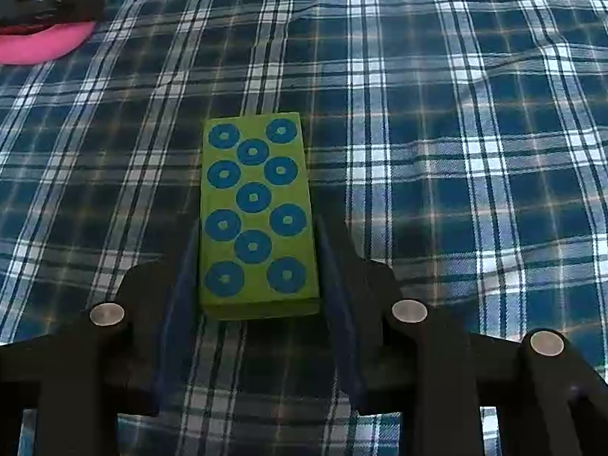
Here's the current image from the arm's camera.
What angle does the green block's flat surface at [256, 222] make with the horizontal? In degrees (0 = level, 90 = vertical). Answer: 4 deg
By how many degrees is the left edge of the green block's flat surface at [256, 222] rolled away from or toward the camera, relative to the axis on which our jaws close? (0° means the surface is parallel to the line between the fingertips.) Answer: away from the camera by 7 deg
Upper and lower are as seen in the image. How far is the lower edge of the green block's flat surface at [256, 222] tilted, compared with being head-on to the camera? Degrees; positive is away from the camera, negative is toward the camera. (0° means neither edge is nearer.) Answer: -27
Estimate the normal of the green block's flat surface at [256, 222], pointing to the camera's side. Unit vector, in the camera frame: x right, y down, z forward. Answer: (-0.05, -0.43, -0.90)
